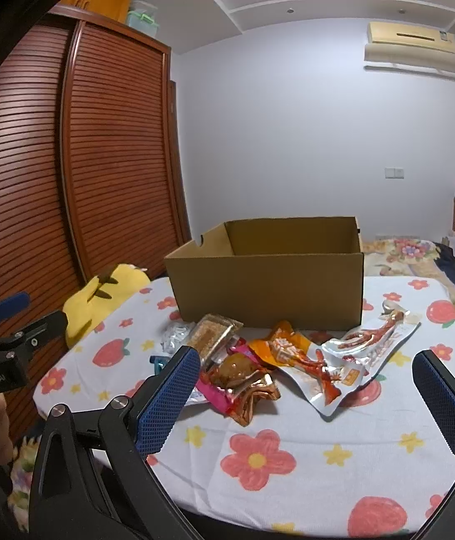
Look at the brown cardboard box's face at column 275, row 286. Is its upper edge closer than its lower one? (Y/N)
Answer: Y
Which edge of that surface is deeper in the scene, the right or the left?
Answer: left
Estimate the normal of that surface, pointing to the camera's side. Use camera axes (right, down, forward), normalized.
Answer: (-0.40, 0.44, -0.81)
